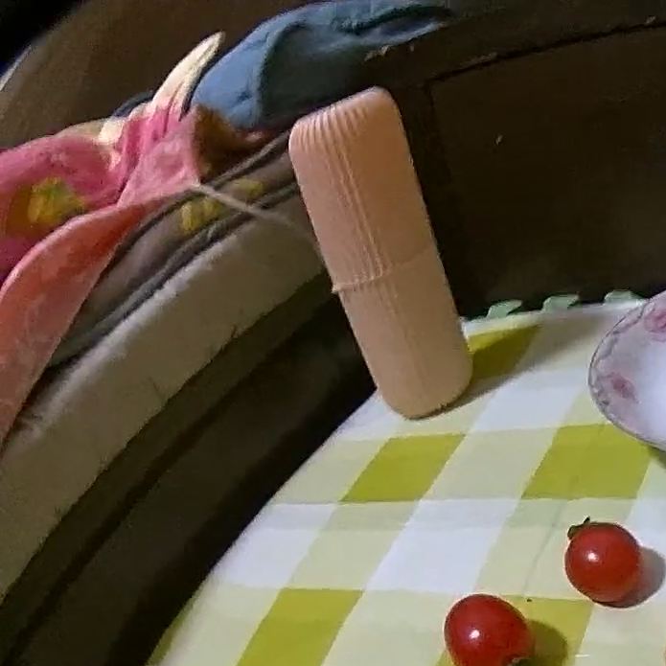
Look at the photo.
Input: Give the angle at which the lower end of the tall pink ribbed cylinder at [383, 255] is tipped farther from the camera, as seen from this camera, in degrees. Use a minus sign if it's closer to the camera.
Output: 14
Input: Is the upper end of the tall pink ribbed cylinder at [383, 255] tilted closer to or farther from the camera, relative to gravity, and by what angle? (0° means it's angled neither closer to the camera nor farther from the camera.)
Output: 0 deg
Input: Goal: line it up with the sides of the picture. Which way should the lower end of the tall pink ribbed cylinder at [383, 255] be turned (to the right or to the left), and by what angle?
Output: turn it left by 17 deg
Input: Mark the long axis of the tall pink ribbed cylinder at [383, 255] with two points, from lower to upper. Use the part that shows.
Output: [435, 410] and [341, 100]
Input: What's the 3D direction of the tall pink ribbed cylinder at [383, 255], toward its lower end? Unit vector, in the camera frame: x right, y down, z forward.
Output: x=0.39, y=0.87, z=0.29
